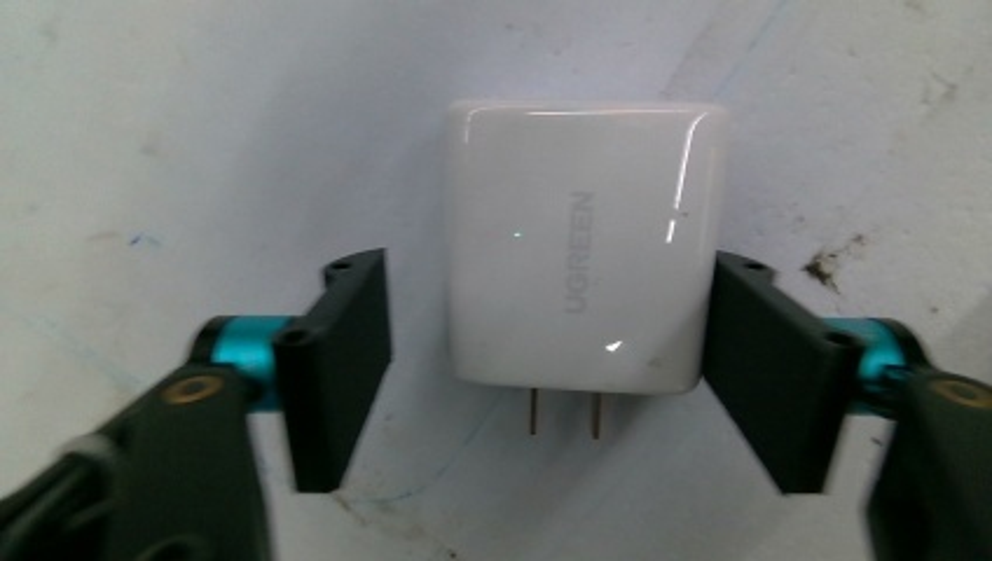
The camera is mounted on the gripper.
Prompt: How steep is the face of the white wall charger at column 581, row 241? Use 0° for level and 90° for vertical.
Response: 0°.

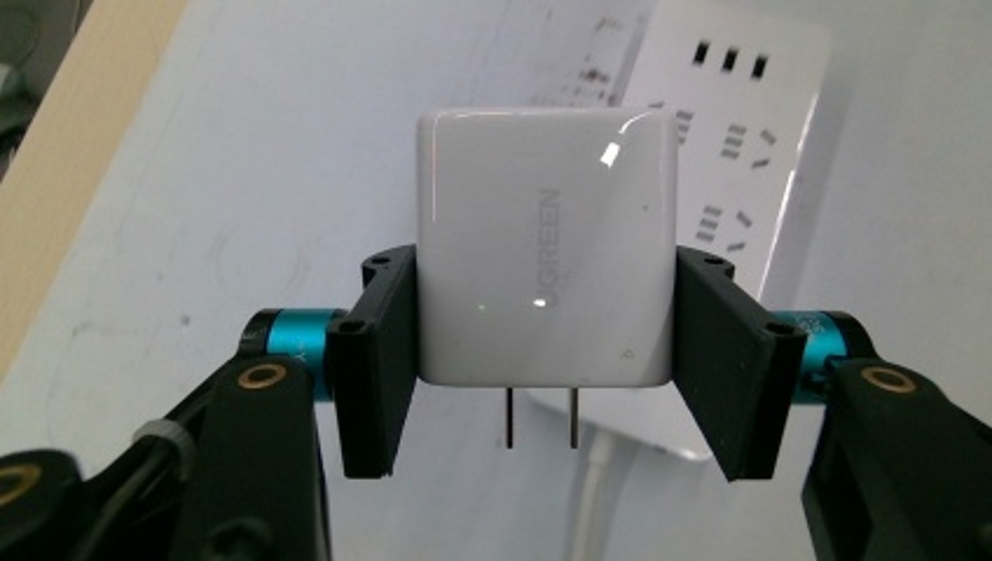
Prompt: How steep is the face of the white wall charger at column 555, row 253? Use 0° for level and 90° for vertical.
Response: 16°.

